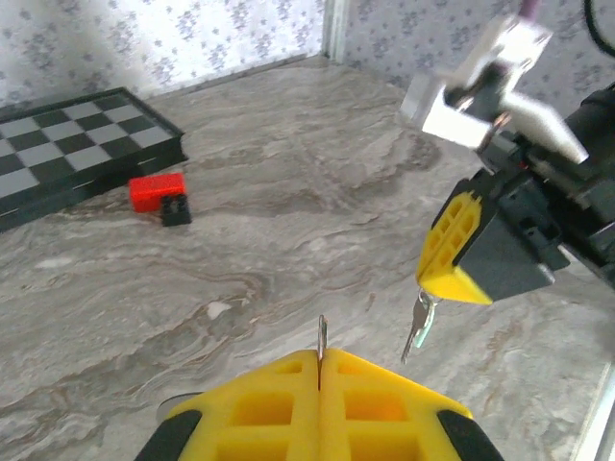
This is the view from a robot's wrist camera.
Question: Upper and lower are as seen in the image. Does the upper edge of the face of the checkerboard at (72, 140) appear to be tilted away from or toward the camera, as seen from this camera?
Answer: Away from the camera.

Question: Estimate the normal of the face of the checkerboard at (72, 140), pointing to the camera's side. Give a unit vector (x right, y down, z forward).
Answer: [0.07, -0.72, -0.69]

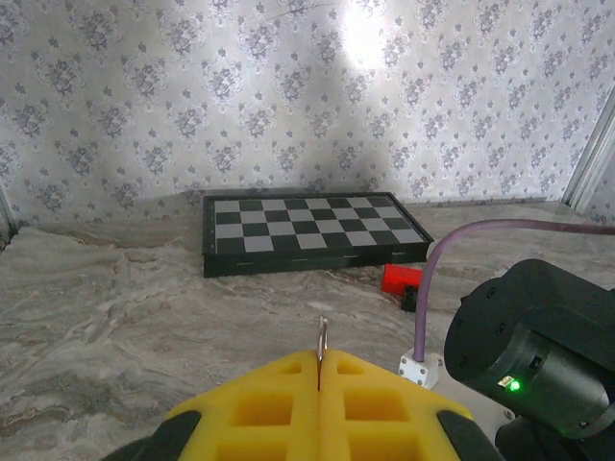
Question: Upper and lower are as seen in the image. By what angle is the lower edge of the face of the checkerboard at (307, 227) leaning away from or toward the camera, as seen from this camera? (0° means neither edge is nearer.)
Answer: Toward the camera by 59°.

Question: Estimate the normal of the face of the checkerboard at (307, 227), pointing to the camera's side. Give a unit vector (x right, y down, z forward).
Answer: [0.08, -0.85, -0.52]

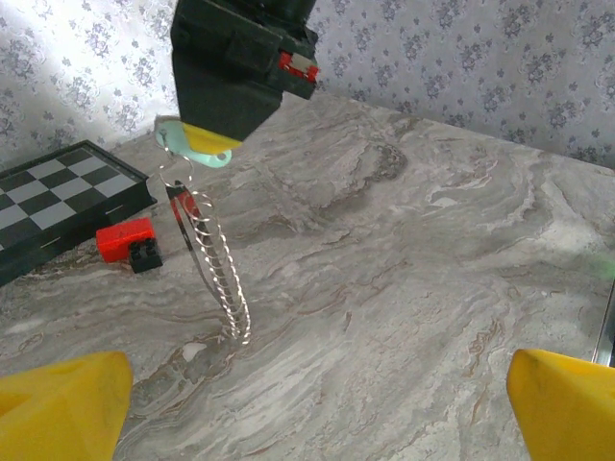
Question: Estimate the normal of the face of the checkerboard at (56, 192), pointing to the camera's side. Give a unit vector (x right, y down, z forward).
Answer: [-0.03, -0.76, -0.65]

